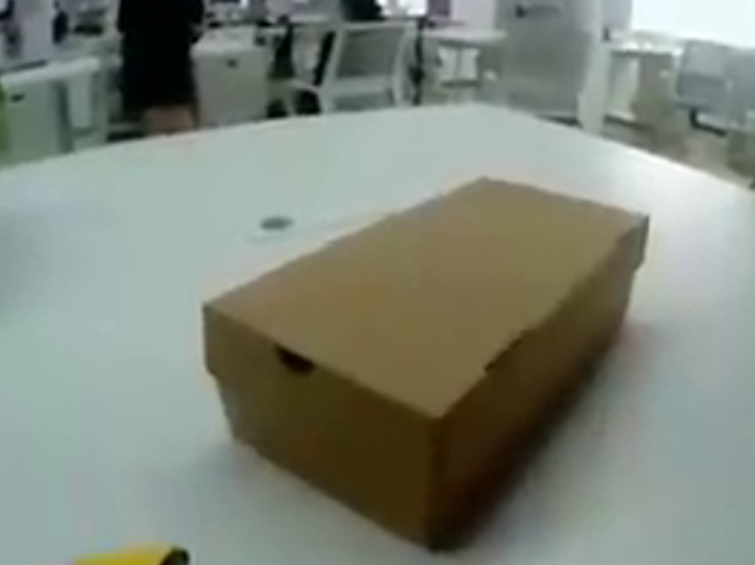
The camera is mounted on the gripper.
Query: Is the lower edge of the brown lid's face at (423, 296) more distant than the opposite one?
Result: no
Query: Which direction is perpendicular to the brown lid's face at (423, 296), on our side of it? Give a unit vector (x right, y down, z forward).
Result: (-0.02, -0.89, -0.45)
